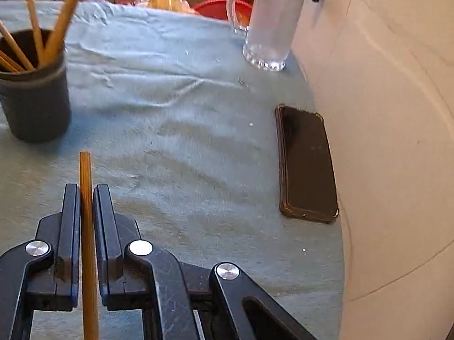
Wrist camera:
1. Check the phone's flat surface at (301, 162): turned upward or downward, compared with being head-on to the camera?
up
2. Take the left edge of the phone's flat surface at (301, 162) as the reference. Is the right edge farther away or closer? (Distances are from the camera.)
farther away
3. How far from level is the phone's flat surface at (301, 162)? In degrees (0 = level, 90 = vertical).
3°
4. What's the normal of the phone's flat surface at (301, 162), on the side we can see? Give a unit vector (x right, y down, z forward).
(0.27, -0.56, -0.79)
